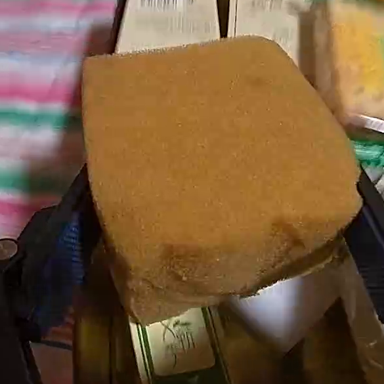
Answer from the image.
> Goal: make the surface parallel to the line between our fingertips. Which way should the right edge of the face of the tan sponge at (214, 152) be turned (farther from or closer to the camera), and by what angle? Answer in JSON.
{"turn": "closer", "degrees": 5}
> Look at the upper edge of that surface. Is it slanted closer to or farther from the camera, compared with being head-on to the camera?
farther
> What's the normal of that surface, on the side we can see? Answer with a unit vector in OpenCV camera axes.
[0.05, -0.53, -0.85]
